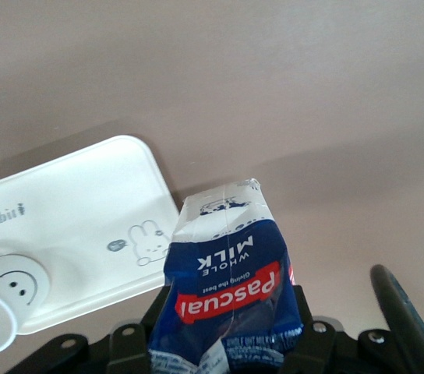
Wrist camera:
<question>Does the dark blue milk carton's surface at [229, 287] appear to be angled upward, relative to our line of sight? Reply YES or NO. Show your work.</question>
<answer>Normal (right, down, forward): x=-0.27, y=-0.89, z=-0.36
Result: YES</answer>
